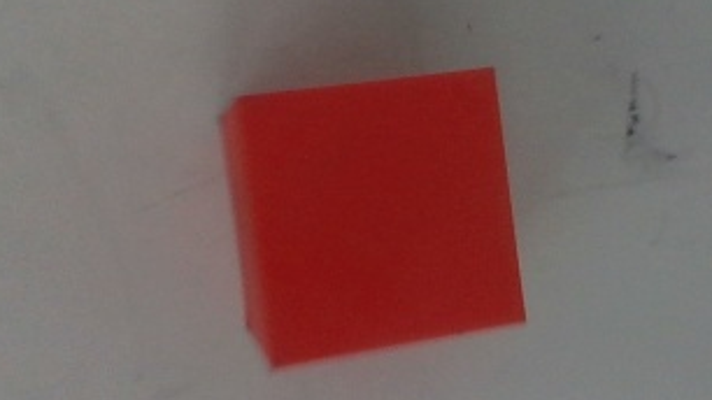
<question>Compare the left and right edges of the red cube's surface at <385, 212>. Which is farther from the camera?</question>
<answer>the right edge</answer>
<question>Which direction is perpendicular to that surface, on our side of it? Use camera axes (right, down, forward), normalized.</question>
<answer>(0.19, -0.02, -0.98)</answer>
